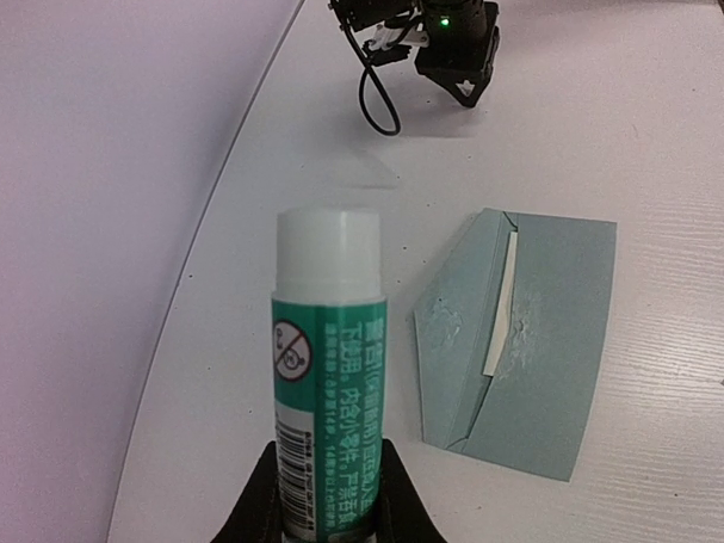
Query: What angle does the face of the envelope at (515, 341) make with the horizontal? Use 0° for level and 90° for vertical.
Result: 0 degrees
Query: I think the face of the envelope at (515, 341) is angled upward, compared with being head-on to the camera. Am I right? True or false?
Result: true
